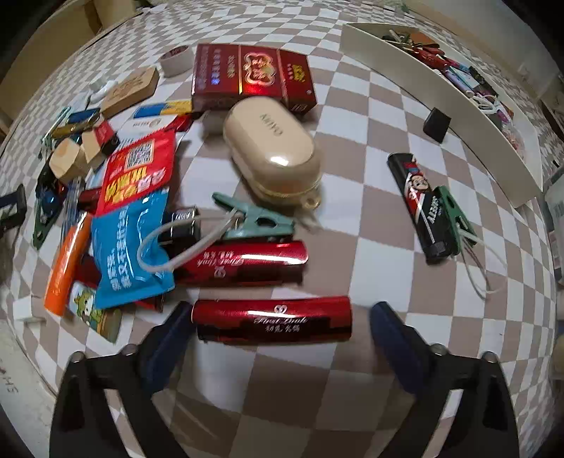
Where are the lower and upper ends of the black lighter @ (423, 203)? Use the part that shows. (445, 258) and (394, 151)
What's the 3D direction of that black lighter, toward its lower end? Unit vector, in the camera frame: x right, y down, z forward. (0.23, 0.90, -0.37)
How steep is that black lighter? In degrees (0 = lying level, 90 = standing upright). 1 deg
